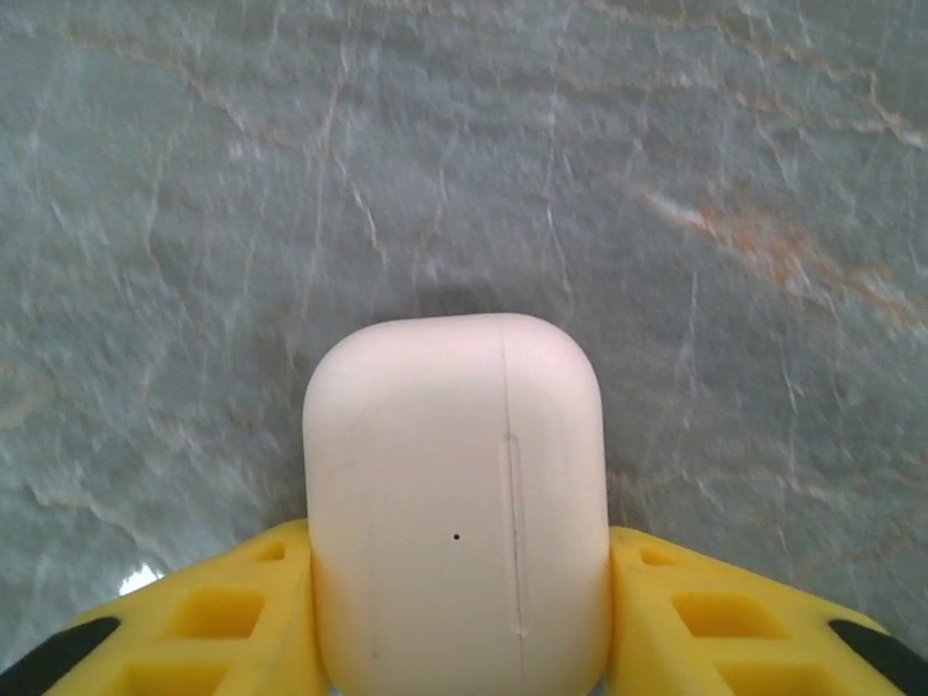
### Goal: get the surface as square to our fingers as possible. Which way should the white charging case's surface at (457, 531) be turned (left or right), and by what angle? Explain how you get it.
Normal (right, down, forward): (-0.01, -0.03, -1.00)
Fingers: (0.01, -0.44, 0.90)
Result: 0°

